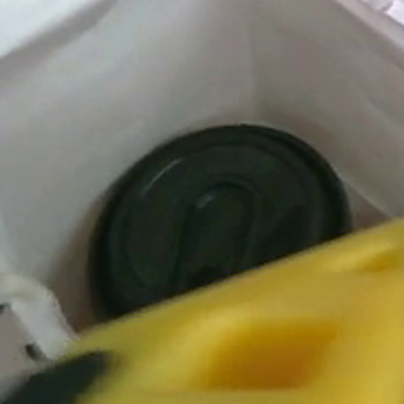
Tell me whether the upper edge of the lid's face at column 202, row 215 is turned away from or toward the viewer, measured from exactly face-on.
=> away from the viewer
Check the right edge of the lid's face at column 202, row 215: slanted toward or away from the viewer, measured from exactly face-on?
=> toward the viewer
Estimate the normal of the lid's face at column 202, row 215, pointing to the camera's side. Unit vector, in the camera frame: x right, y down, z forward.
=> [-0.14, -0.31, -0.94]
